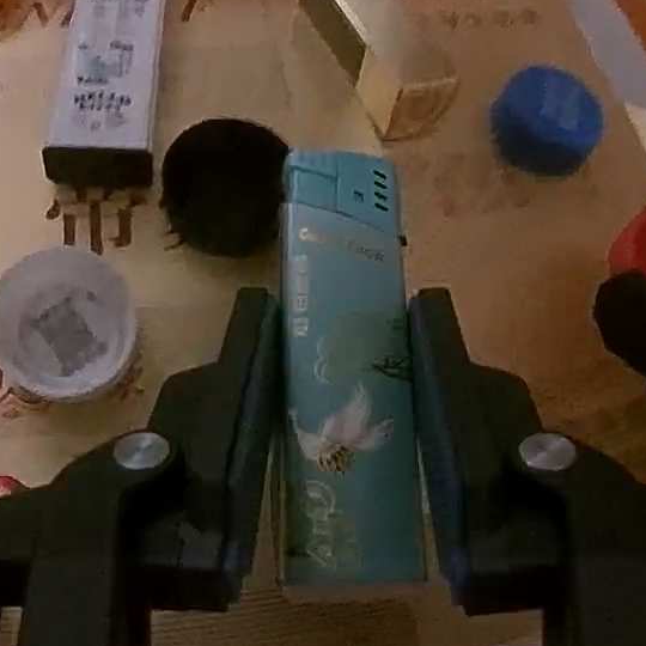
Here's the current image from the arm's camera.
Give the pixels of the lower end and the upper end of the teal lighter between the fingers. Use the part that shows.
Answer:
(356, 587) and (334, 149)
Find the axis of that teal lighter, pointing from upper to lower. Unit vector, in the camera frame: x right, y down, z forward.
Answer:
[0.03, 0.92, -0.39]
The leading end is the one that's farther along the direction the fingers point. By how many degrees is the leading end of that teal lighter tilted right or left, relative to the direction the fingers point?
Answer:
3 degrees left
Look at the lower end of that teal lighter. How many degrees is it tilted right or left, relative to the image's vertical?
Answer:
3 degrees right
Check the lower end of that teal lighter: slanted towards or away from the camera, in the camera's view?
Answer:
towards the camera
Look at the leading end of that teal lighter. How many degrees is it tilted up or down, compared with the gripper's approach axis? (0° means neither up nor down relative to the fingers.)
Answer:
36 degrees up
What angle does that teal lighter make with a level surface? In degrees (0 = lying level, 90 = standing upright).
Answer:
1 degree
